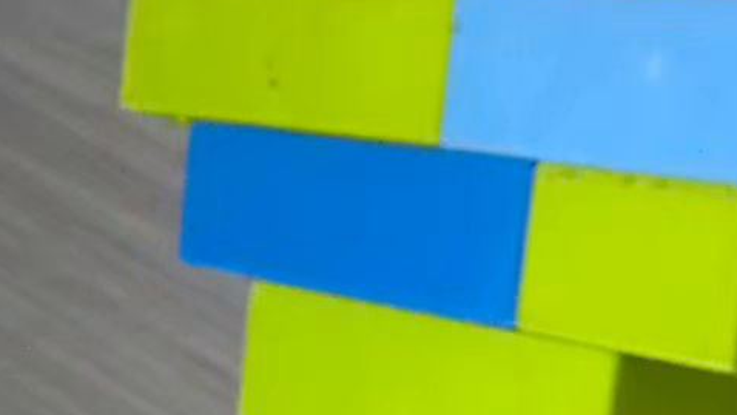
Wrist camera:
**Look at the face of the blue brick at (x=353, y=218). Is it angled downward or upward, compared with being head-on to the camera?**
Up

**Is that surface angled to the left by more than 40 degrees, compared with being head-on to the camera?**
Yes

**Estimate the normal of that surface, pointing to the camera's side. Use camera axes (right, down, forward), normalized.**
[-0.77, -0.15, -0.62]

